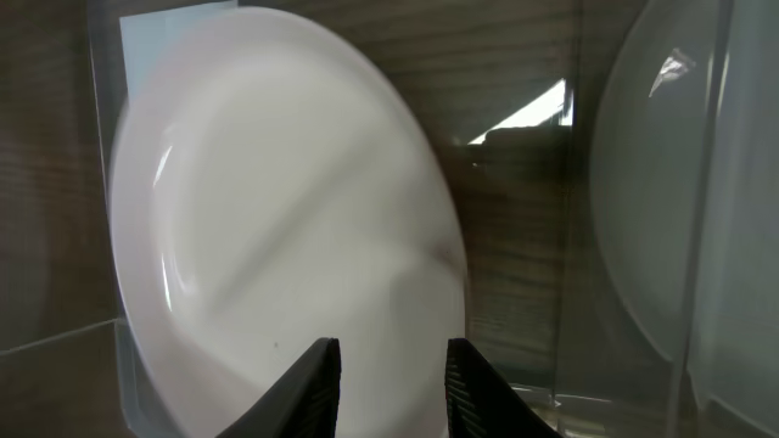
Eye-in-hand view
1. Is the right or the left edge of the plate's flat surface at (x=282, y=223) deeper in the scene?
left
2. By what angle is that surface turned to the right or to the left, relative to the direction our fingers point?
left by 17 degrees
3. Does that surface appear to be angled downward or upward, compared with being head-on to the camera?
down
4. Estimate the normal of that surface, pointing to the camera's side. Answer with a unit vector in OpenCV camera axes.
[-0.27, 0.12, -0.95]
